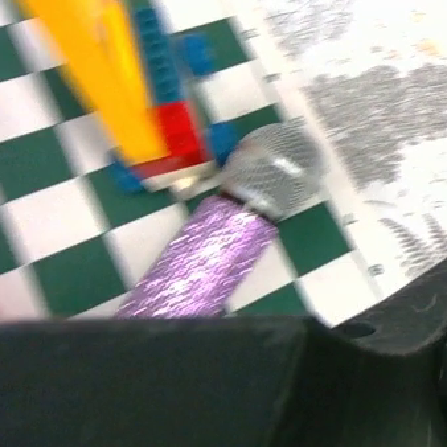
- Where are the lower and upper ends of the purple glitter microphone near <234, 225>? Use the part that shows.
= <152, 334> and <305, 131>
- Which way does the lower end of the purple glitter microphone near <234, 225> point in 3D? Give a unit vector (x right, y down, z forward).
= (-0.55, 0.84, -0.04)
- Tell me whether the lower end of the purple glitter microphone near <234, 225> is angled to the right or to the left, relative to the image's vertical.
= To the left
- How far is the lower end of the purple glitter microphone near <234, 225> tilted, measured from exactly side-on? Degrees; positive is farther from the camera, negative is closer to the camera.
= -3
